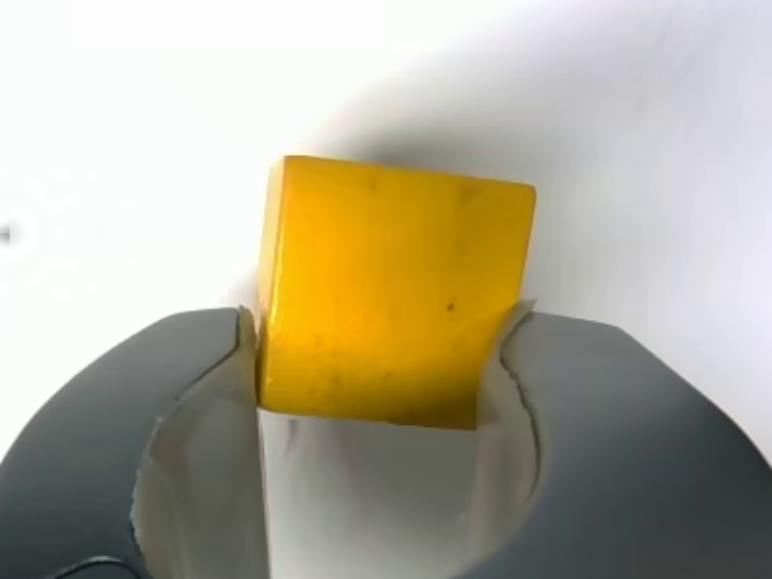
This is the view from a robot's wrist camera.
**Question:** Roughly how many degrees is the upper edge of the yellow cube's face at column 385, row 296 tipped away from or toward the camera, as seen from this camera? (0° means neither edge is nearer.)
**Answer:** 3 deg toward the camera

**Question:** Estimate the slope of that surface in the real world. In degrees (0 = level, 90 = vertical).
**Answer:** 8 deg

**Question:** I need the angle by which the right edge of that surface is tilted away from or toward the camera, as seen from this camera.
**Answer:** 6 deg away from the camera

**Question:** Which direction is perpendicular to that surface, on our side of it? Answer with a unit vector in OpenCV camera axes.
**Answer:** (0.11, 0.04, -0.99)

